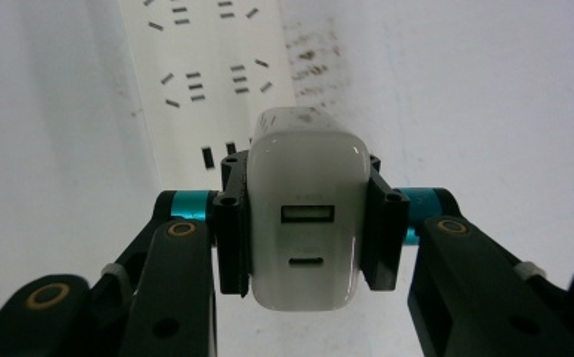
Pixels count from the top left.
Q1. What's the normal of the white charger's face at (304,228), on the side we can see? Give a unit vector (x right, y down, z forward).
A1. x=0.09, y=0.27, z=-0.96

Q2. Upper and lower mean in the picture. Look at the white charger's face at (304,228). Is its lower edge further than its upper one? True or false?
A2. True.

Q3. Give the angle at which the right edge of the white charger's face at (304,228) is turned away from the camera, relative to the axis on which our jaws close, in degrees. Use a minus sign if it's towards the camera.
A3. 2

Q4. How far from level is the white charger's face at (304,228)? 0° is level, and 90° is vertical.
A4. 13°.

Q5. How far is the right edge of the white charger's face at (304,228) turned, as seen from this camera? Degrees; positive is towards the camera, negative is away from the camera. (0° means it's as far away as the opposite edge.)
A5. -9

